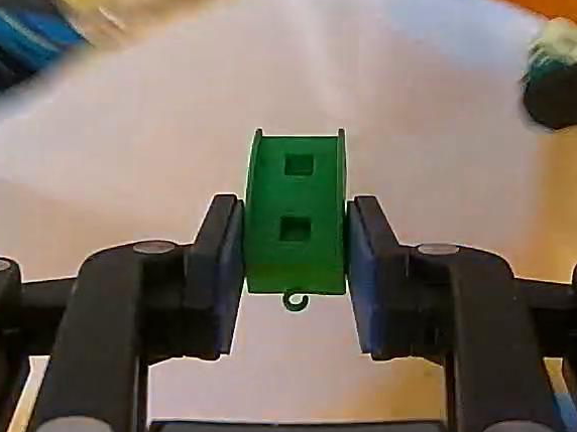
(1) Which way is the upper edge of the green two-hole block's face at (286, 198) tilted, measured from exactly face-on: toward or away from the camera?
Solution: away
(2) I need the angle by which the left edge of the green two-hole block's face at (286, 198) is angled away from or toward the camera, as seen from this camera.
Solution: 7° away
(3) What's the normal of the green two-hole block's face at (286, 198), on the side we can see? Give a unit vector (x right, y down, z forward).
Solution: (-0.10, -0.52, -0.85)
